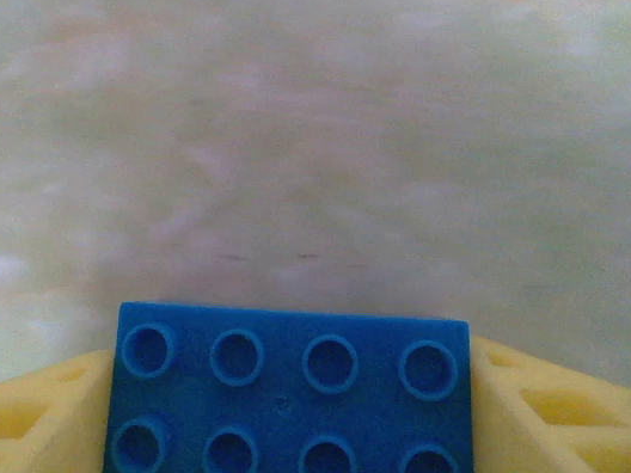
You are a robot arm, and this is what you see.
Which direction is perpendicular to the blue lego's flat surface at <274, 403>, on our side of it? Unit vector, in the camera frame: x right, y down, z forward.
(0.01, -0.12, -0.99)
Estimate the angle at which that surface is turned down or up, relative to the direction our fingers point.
Up by 38 degrees
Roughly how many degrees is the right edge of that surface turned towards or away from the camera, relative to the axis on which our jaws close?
Towards the camera by 3 degrees
